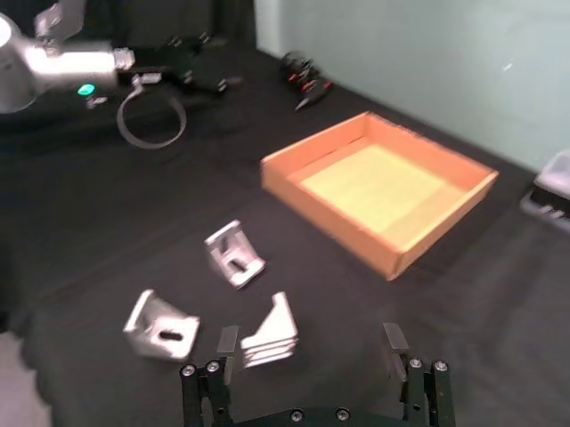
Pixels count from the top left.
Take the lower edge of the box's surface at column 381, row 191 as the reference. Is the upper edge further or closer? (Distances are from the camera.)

further

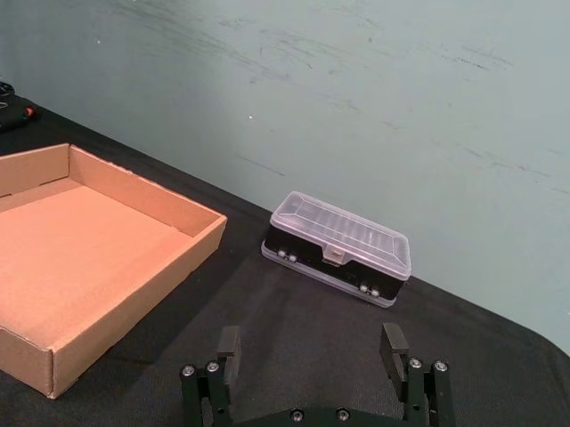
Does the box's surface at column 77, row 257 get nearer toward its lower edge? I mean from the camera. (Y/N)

Y

